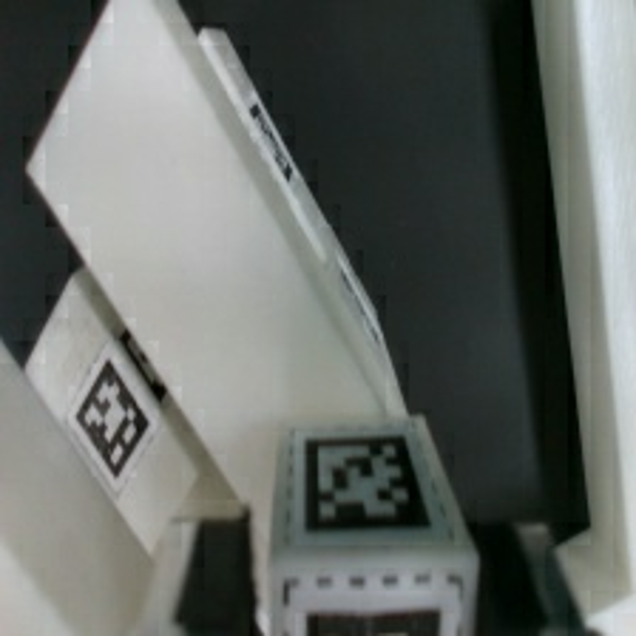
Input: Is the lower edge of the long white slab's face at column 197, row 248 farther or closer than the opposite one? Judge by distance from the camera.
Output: farther
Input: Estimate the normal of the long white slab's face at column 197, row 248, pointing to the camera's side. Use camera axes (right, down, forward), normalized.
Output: [0.03, 0.29, -0.96]
